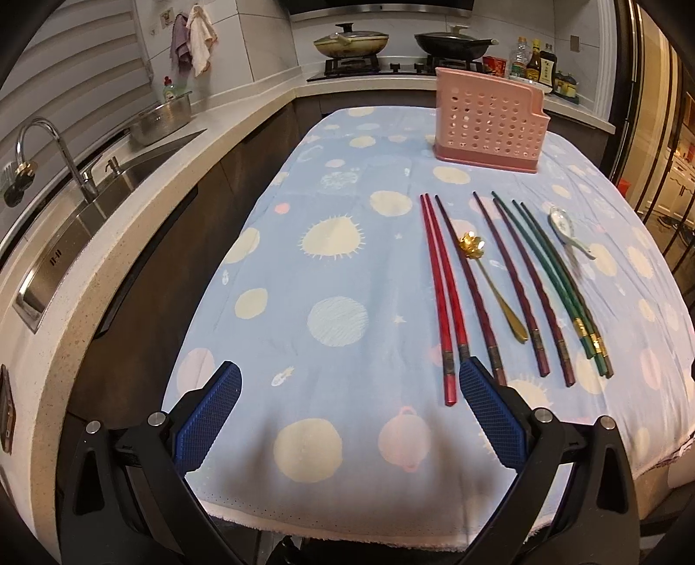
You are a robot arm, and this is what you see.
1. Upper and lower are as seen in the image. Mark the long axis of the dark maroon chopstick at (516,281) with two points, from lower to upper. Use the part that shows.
(545,376) and (473,191)
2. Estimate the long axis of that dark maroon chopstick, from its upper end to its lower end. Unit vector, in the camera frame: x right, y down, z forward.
(-0.06, 0.77, -0.63)
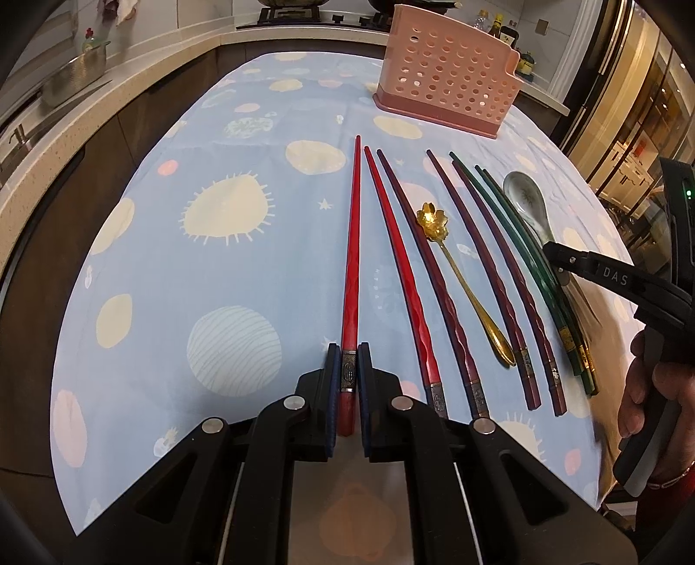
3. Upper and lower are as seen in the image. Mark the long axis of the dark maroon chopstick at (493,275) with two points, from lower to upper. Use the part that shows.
(534,409) and (427,150)
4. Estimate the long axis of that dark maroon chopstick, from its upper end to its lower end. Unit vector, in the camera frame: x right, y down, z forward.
(0.14, 0.87, -0.48)
